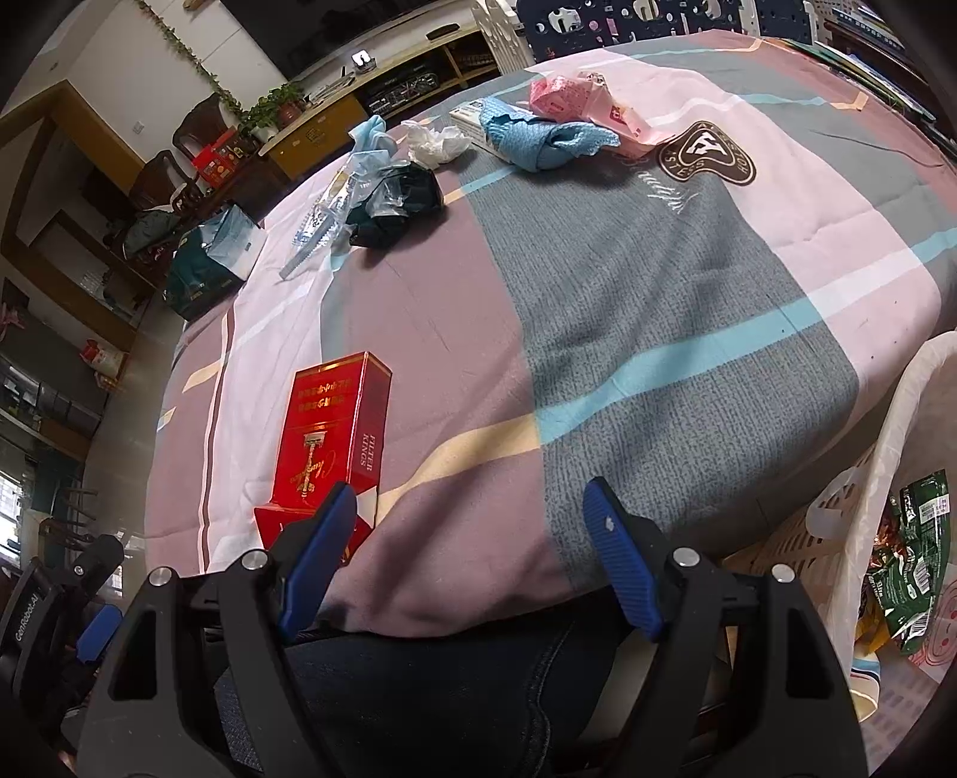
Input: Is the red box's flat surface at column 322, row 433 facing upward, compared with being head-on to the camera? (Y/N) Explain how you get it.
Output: Normal (right, down, forward): (-0.38, -0.42, -0.83)
Result: Y
